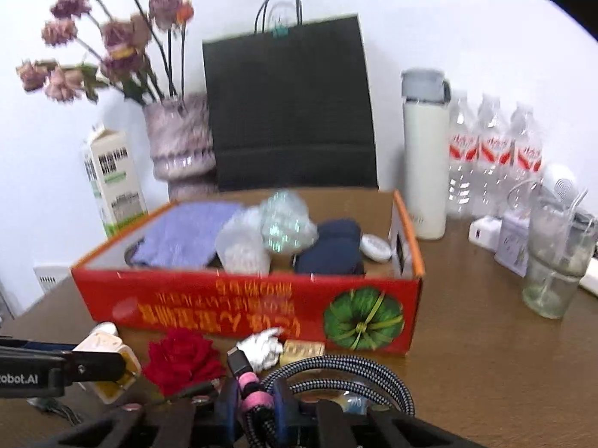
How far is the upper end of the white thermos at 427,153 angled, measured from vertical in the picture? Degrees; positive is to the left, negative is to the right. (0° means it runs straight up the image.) 1
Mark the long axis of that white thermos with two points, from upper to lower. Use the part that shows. 421,68 and 423,239
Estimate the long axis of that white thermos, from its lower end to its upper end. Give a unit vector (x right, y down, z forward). (-0.09, -0.94, -0.33)
